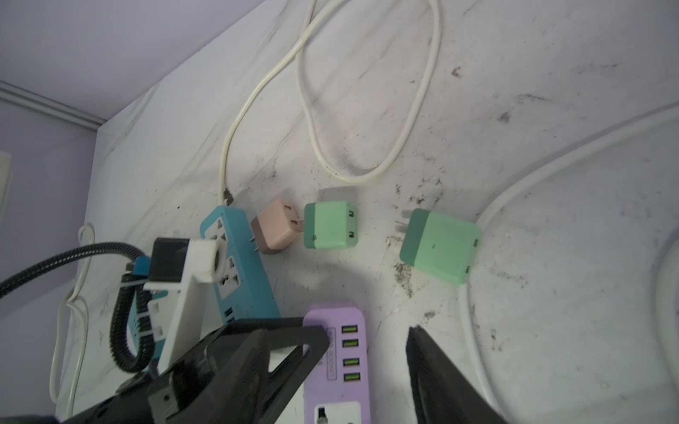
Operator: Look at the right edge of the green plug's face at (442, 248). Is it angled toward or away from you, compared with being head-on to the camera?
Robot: toward me
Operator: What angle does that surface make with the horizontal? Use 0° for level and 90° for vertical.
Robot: 6 degrees
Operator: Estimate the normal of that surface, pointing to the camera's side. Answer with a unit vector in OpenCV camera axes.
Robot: x=-0.55, y=-0.15, z=-0.82
